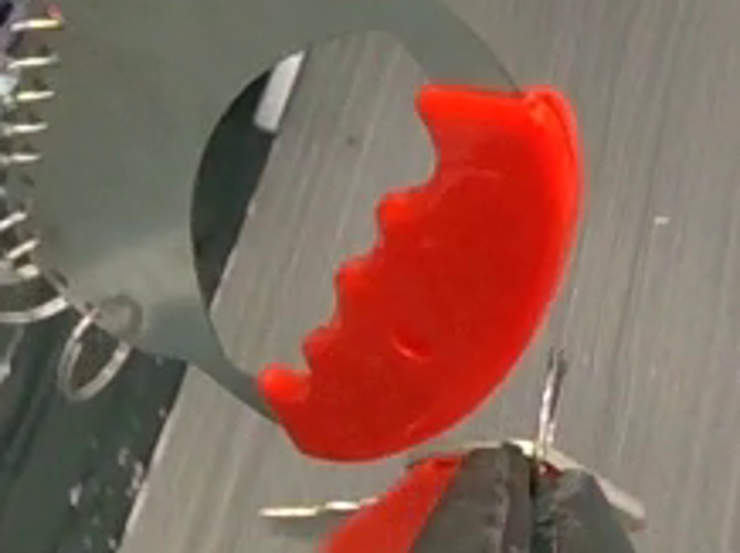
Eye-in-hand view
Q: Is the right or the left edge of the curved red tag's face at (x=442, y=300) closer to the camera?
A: right
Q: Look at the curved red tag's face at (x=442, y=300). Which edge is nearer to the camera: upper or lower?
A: upper
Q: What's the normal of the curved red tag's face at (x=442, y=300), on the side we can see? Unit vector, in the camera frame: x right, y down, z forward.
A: x=-0.36, y=0.48, z=-0.80
